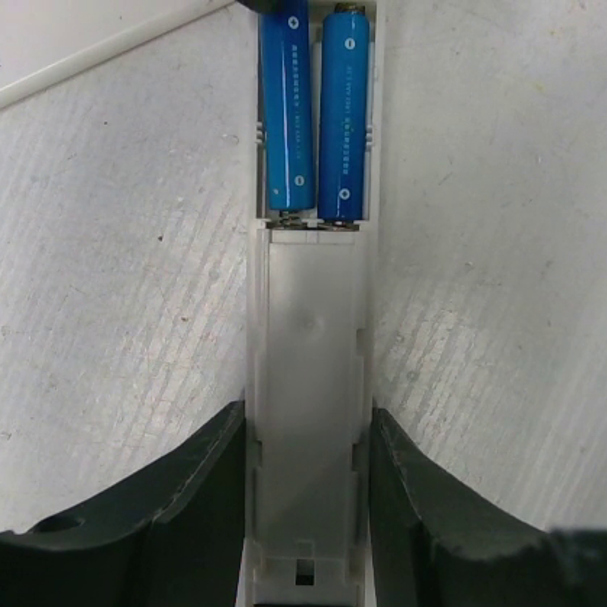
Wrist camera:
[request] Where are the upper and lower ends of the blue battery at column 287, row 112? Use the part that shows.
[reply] column 280, row 0 and column 293, row 211
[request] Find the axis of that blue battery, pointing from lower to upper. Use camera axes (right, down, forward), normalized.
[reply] (-0.06, -1.00, -0.02)
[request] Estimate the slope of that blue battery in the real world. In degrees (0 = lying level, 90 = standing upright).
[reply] 2 degrees
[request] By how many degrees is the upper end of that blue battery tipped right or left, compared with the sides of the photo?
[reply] left by 4 degrees
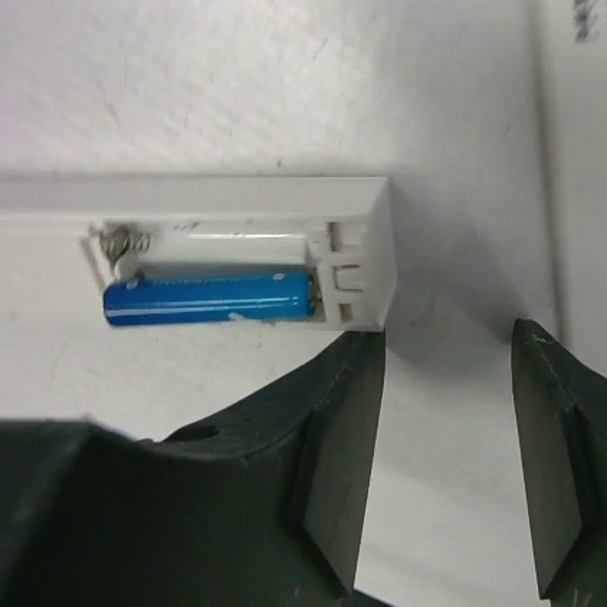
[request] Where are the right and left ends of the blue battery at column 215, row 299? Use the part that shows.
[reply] column 313, row 292 and column 104, row 306
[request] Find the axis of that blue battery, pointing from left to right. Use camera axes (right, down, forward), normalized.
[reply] (0.97, -0.06, -0.24)
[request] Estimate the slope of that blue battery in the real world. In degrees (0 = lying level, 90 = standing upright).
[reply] 7 degrees
